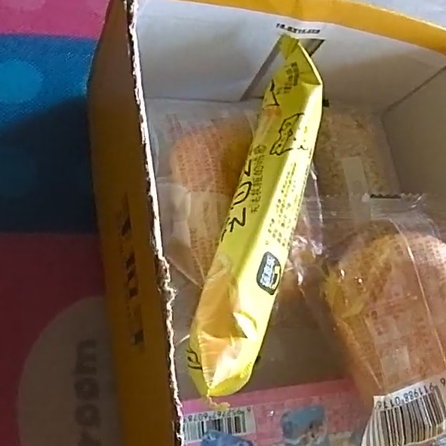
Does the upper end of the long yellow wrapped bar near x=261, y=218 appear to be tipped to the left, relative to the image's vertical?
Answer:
no
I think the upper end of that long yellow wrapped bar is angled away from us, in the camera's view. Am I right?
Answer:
yes
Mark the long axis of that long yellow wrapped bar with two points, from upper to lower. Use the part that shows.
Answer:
x=306, y=37 and x=213, y=399
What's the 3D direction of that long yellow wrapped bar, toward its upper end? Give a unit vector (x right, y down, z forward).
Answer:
x=0.24, y=-0.83, z=0.50
